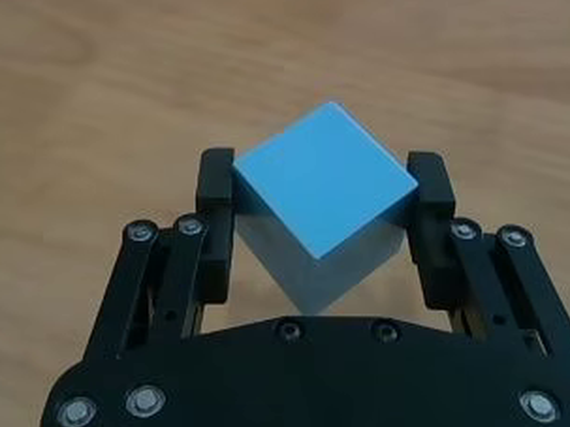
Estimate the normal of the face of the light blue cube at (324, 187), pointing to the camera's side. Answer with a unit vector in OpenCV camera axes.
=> (0.02, -0.52, -0.85)
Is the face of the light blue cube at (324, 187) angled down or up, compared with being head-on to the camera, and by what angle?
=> Up by 34°
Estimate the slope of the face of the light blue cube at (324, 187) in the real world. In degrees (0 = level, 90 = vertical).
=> 5°
